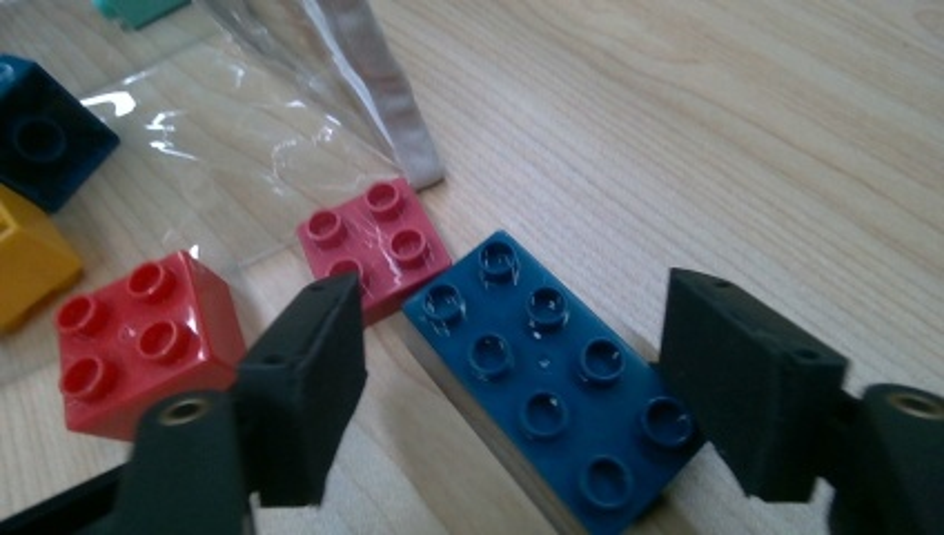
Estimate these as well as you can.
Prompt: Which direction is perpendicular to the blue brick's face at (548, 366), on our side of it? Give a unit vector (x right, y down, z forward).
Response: x=-0.14, y=-0.45, z=-0.88

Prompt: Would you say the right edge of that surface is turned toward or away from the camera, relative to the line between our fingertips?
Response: toward

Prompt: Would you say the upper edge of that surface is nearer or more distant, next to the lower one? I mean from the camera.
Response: more distant

